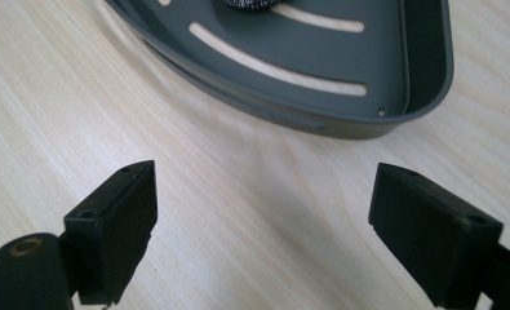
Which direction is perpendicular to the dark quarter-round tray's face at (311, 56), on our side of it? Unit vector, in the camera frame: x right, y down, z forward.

x=-0.04, y=-0.12, z=-0.99

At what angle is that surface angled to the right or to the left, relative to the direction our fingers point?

To the left by 7°

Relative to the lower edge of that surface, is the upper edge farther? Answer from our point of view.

Yes

